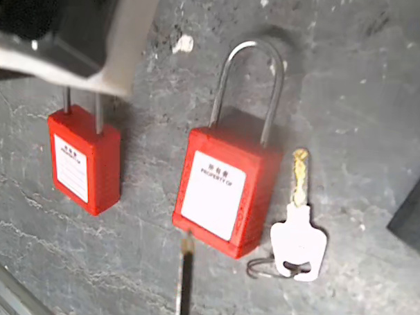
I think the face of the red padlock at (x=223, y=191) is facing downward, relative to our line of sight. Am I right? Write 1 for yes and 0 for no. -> 1
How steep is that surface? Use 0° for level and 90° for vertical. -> 0°
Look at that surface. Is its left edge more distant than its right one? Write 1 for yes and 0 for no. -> 1
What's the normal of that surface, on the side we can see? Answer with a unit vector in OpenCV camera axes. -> x=-0.55, y=0.11, z=-0.83
